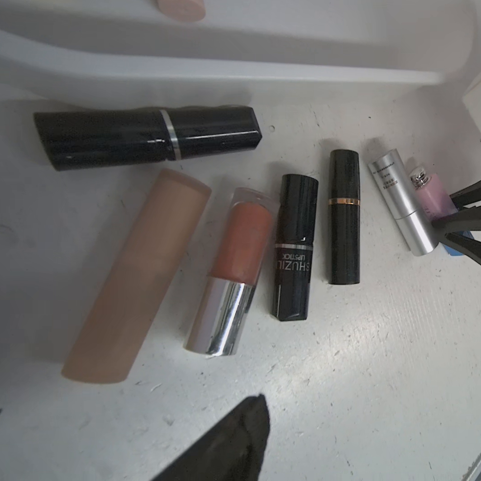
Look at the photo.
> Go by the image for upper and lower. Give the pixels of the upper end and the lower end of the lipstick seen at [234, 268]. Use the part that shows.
[255, 190] and [212, 355]
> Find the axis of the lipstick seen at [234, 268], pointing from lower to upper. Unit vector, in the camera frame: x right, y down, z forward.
[0.24, -0.97, 0.09]
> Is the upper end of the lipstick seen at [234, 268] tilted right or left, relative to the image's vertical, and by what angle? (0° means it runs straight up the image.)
Right by 15°.
